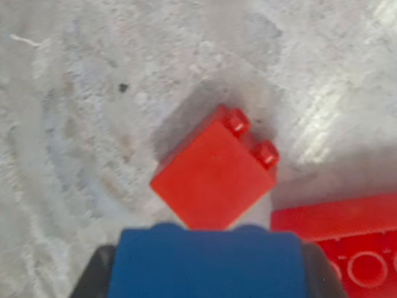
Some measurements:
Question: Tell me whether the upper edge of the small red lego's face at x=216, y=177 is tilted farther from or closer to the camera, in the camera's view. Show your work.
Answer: Normal (right, down, forward): [-0.18, 0.46, -0.87]
Result: Closer.

